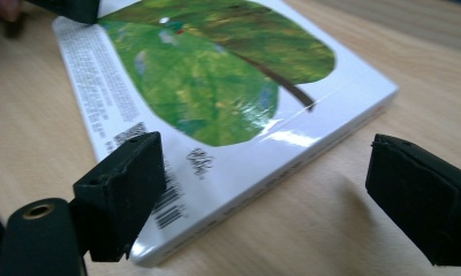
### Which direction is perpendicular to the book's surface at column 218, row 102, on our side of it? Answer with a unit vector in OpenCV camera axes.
[-0.16, -0.46, -0.87]

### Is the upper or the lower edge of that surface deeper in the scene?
Upper.

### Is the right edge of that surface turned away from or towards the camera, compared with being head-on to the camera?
Towards.

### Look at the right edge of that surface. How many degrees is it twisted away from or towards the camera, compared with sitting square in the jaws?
7° towards.

